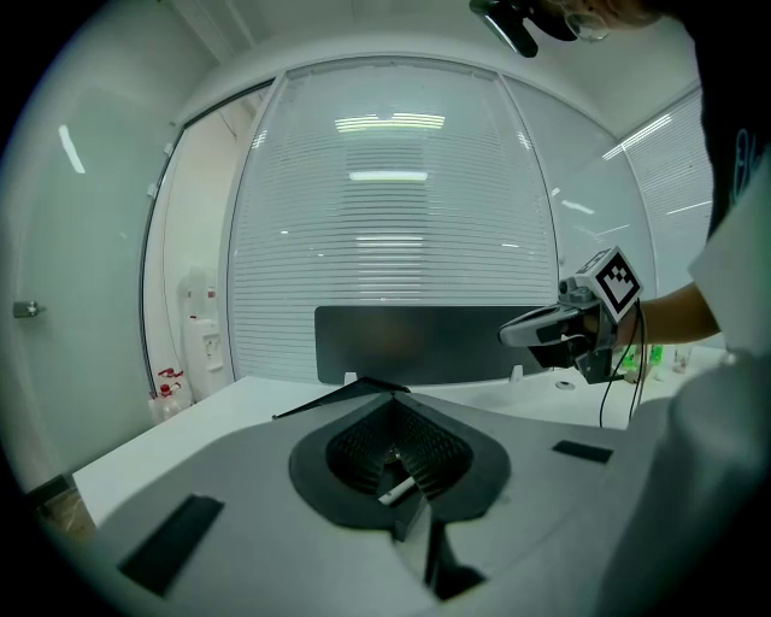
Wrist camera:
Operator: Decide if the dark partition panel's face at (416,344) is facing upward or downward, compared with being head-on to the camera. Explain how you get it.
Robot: Normal (right, down, forward): [-0.02, 0.07, -1.00]
Result: down
